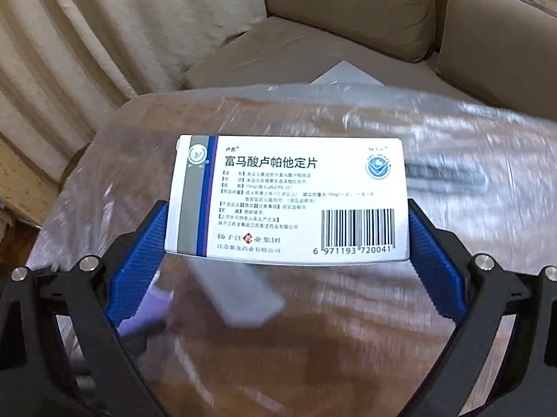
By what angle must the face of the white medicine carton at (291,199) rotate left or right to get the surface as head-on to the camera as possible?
turn it right by 3 degrees

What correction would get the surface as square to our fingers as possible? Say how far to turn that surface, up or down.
turn it down by 41 degrees

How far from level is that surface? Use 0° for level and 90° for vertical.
17 degrees

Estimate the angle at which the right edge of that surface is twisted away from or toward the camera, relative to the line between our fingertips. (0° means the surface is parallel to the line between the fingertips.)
toward by 4 degrees

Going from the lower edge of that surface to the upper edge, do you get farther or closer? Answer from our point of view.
farther

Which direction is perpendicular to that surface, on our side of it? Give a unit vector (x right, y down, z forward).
[-0.09, -0.19, -0.98]

